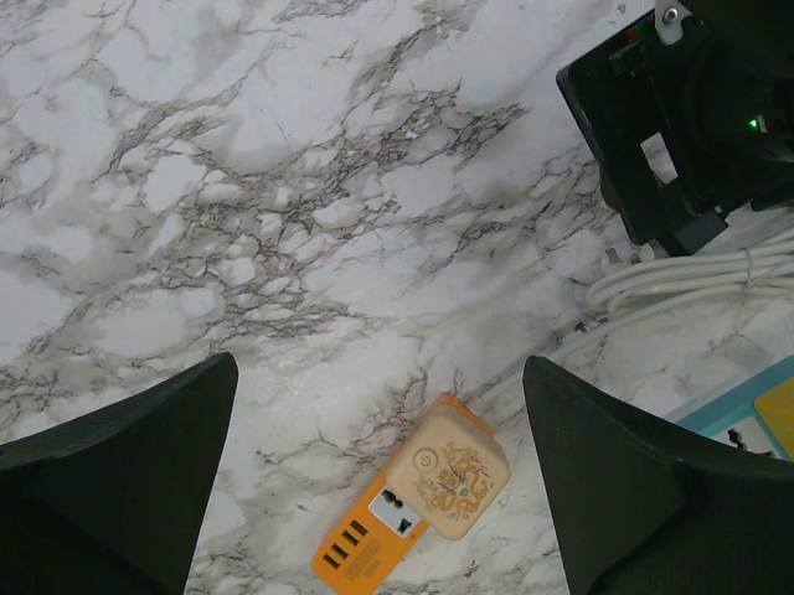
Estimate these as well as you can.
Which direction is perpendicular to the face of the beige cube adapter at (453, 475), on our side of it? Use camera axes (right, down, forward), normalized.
[-0.12, -0.12, -0.99]
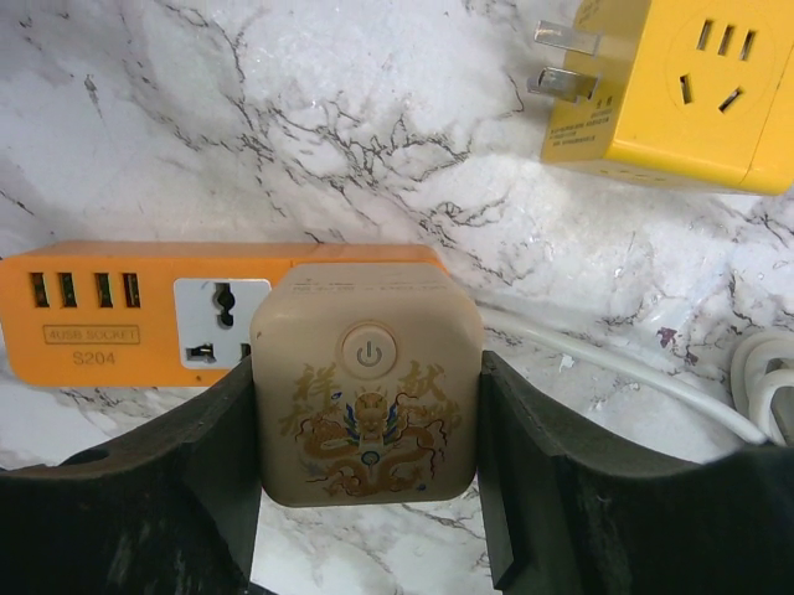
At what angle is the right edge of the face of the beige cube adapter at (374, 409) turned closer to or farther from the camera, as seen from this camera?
2° farther from the camera
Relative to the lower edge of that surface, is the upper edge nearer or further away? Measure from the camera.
nearer
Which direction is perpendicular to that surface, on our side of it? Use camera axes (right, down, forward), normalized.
[0.08, 0.19, -0.98]
